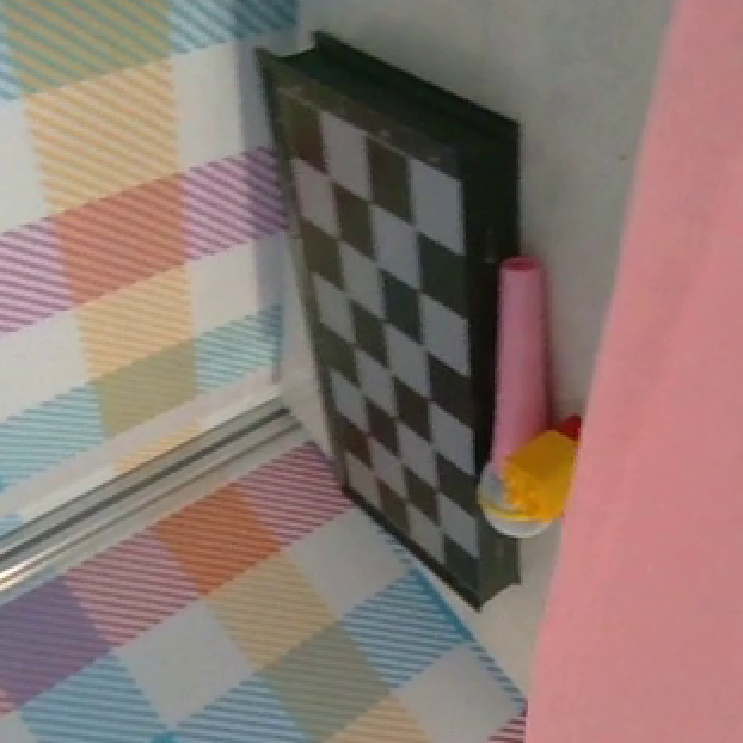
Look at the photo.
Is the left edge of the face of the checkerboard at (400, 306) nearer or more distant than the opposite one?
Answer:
more distant
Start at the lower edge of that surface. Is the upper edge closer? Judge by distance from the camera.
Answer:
yep
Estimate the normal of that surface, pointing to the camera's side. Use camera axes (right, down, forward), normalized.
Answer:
(-0.80, 0.42, -0.43)
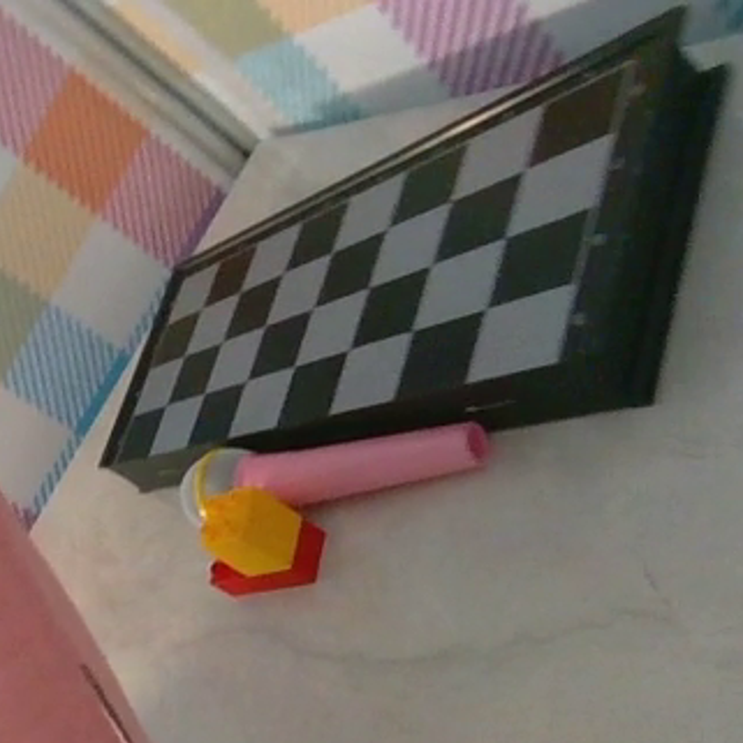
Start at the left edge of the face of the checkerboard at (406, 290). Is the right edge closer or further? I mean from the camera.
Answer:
closer
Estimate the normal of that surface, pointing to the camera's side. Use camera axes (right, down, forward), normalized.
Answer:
(-0.62, -0.52, -0.59)
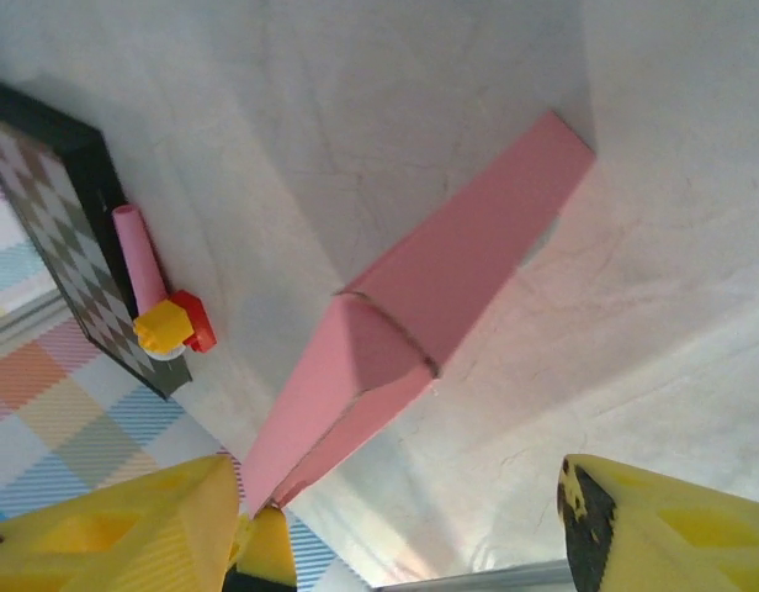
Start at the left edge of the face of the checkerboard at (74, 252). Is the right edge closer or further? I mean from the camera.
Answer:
closer
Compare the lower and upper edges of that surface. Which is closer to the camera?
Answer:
upper
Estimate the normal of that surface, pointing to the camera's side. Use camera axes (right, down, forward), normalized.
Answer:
(-0.57, 0.55, -0.61)
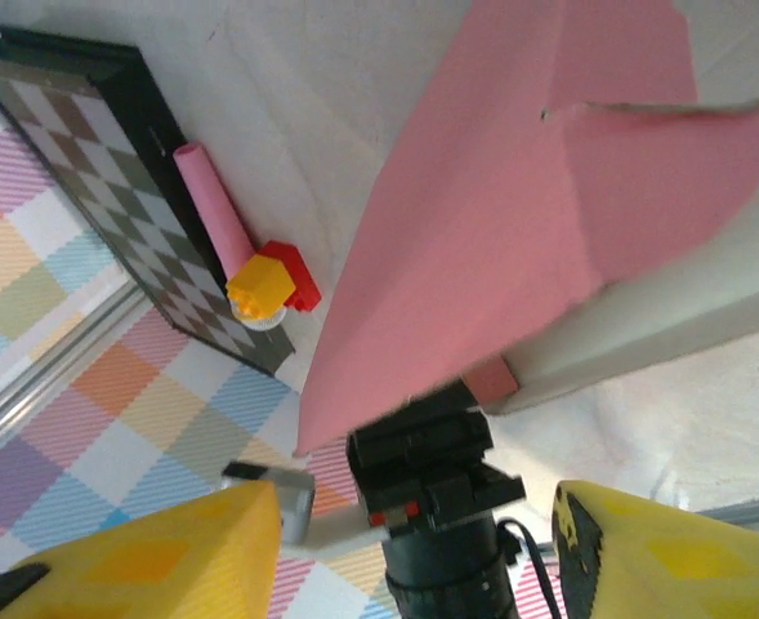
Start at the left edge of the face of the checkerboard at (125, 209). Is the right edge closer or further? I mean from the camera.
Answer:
closer
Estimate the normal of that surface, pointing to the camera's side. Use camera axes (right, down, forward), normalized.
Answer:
(-0.53, 0.71, -0.48)
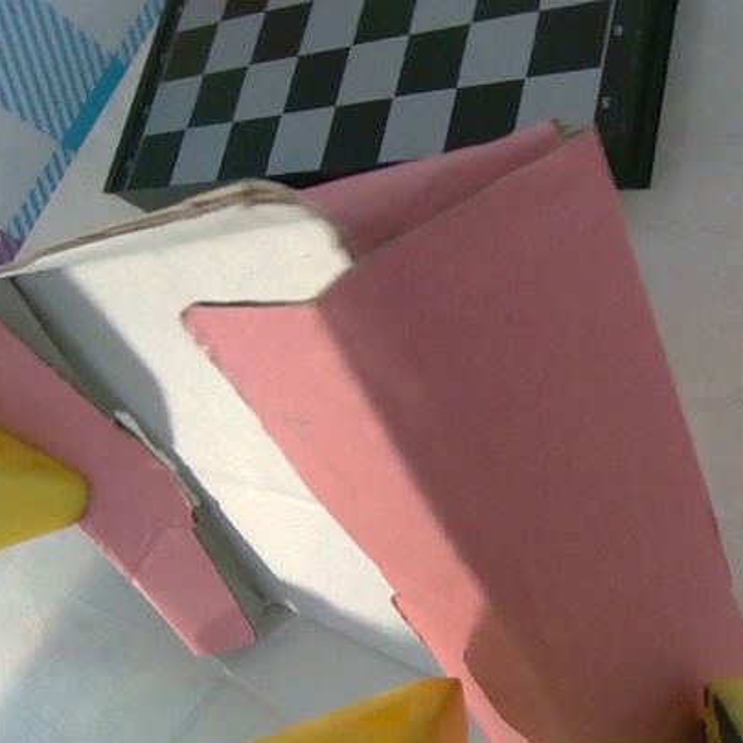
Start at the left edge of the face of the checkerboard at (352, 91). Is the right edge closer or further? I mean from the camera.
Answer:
closer
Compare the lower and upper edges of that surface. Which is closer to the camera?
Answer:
lower
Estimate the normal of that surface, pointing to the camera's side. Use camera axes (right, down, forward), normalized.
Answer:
(-0.59, -0.33, -0.74)
